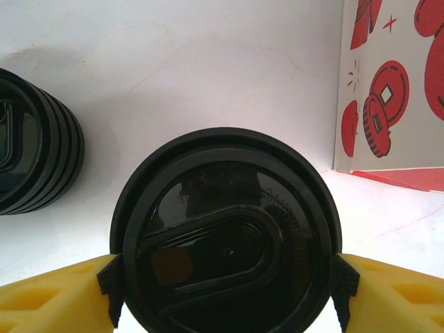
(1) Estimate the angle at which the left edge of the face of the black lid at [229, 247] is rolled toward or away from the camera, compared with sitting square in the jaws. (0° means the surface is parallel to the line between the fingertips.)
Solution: toward by 2°
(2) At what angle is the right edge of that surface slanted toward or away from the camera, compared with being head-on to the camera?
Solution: away by 3°
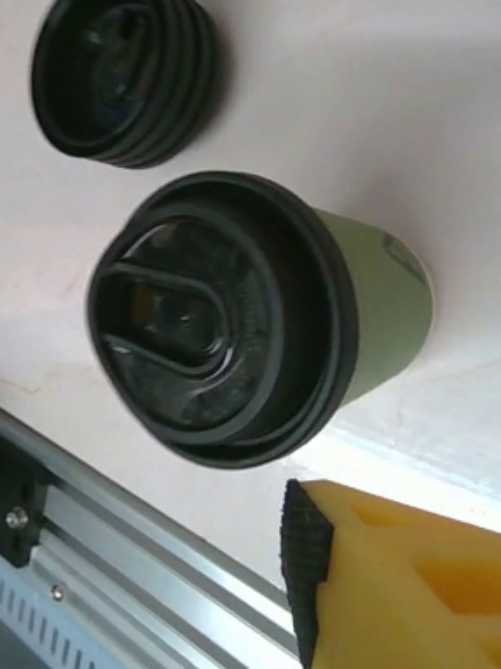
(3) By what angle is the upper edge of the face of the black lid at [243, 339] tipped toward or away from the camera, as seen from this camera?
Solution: toward by 5°
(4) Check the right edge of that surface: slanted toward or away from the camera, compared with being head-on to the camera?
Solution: toward
